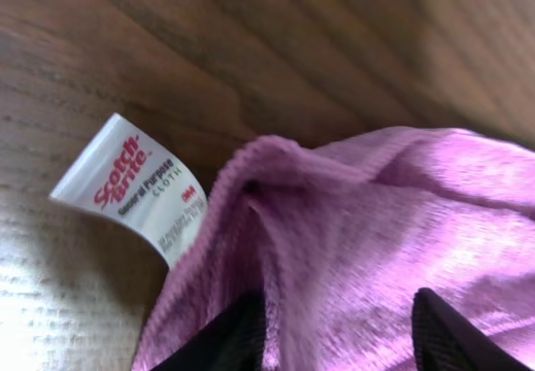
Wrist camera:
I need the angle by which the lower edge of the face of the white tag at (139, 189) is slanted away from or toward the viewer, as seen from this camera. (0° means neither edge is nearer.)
17 degrees away
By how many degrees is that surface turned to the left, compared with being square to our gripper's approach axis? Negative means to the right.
-32
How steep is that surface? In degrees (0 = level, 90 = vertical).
1 degree
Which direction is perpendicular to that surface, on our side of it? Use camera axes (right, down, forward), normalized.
x=0.37, y=0.28, z=-0.89
